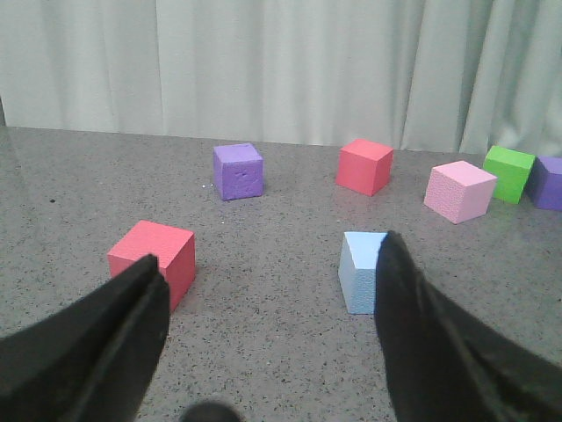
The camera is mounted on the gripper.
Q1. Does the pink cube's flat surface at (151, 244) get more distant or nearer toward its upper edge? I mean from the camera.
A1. More distant

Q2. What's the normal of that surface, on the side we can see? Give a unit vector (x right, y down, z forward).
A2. (0.07, -0.84, -0.54)

